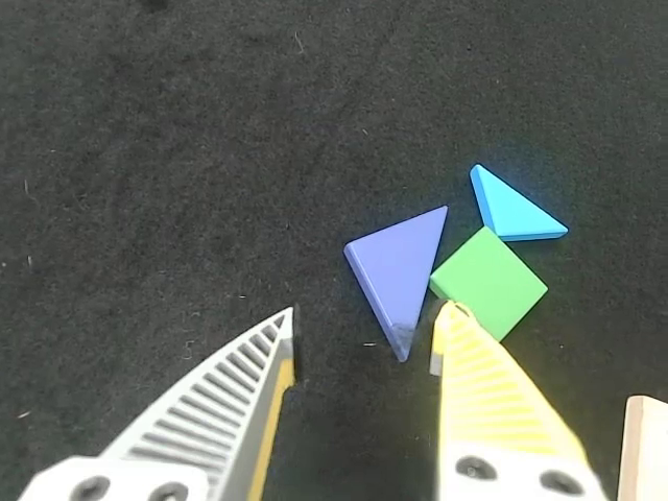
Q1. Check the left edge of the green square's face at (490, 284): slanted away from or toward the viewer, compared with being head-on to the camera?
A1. Toward.

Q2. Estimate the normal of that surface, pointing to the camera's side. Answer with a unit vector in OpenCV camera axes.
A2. (0.20, -0.33, -0.92)

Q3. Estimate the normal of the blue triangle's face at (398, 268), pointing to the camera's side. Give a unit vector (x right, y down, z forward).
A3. (0.19, -0.32, -0.93)

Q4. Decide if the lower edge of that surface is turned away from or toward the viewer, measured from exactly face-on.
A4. Toward.

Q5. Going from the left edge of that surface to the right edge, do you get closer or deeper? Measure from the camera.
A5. Deeper.

